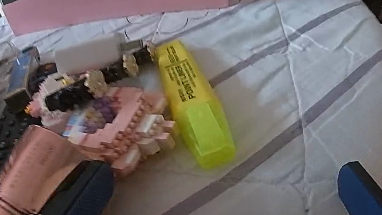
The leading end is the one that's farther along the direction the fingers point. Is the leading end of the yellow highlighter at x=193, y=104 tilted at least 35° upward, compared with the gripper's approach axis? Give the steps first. Ends: upper x=167, y=42; lower x=220, y=166
Axis, lower to upper (right, down, forward): [-0.27, -0.66, 0.70]
Fingers: [0.11, -0.33, 0.94]
Result: Nope
